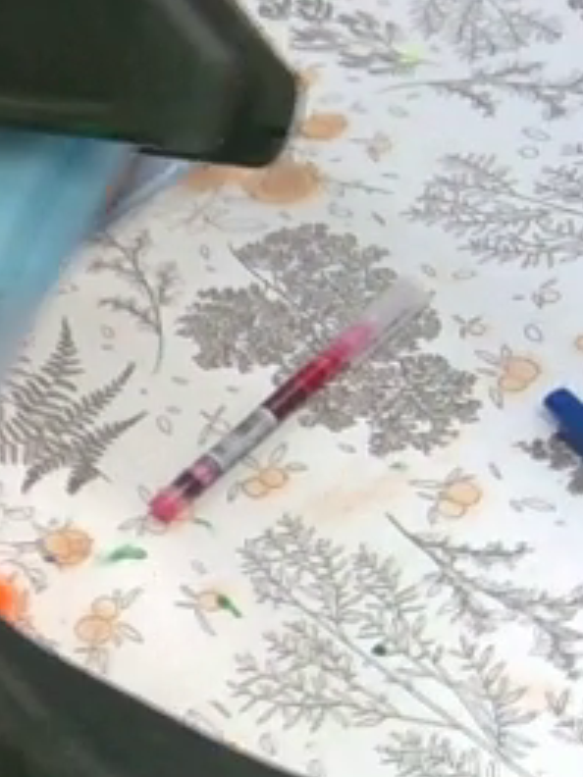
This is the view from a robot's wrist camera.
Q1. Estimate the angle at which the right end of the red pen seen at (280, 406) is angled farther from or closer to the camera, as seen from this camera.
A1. 29 degrees farther

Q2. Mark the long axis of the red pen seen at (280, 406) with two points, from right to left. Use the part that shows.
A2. (420, 285) and (152, 517)

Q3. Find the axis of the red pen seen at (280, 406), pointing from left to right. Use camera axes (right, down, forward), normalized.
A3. x=0.63, y=-0.60, z=0.49

